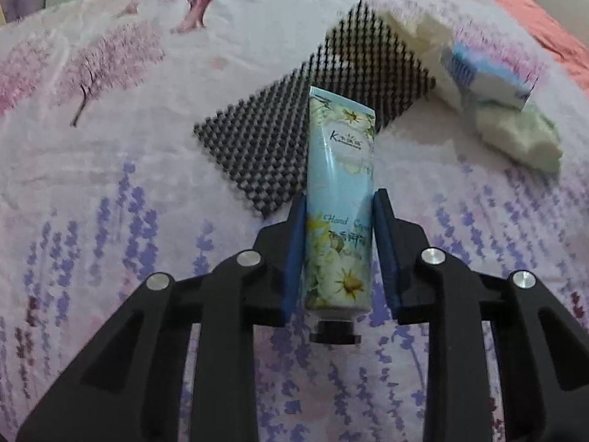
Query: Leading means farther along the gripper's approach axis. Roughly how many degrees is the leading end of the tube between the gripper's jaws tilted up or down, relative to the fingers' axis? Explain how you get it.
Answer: Ends: upper (341,87); lower (337,344)
Axis, lower to upper (right, down, forward): x=0.08, y=-0.95, z=0.31
Fingers: x=0.13, y=-0.54, z=0.83
Result: 39° up
